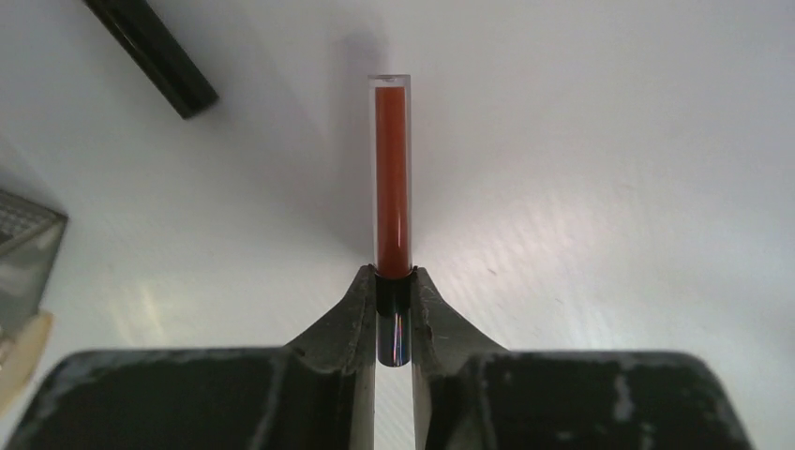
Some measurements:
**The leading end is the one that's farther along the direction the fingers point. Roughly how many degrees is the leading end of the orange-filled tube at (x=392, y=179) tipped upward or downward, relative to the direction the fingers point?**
55° upward.

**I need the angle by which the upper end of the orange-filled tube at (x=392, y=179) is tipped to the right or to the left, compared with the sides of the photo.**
1° to the left.

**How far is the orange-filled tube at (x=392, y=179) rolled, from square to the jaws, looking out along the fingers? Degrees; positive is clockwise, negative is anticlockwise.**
0

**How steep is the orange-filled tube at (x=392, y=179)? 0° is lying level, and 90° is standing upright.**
8°.

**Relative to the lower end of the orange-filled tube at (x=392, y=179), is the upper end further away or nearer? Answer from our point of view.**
Nearer.

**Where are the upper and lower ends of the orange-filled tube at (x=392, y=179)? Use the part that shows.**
(x=391, y=75) and (x=393, y=279)

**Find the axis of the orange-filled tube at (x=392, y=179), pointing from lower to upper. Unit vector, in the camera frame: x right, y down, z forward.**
[-0.01, -0.97, -0.26]

